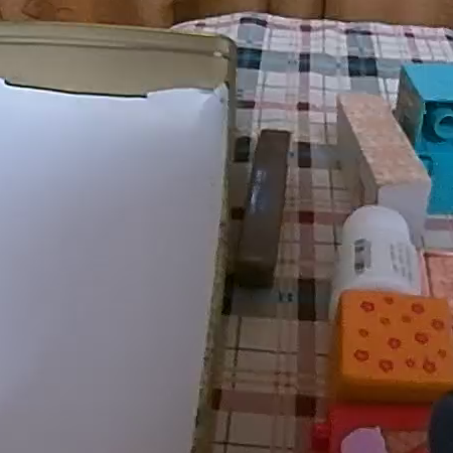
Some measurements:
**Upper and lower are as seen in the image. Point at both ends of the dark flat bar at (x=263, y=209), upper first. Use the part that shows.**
(x=273, y=128) and (x=252, y=290)

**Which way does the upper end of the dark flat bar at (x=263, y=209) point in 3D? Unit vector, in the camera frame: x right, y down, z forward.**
x=0.13, y=-0.67, z=0.73

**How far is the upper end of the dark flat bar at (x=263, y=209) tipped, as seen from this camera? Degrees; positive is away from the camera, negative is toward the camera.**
50

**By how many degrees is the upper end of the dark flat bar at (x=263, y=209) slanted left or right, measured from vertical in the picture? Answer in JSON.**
{"direction": "right", "degrees": 7}

